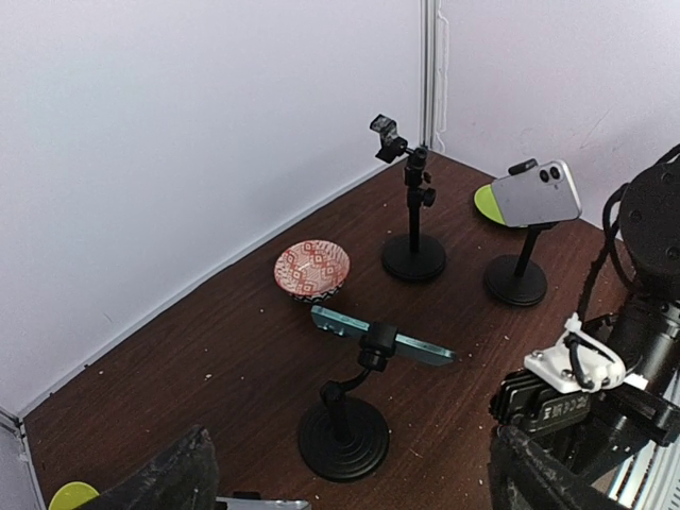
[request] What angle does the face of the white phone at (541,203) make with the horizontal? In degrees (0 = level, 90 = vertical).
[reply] 84°.
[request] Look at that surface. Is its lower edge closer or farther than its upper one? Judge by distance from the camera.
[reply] Farther.
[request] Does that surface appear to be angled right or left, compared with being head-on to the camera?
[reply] Left.
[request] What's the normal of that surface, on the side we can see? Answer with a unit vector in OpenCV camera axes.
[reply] (-0.88, 0.44, -0.19)
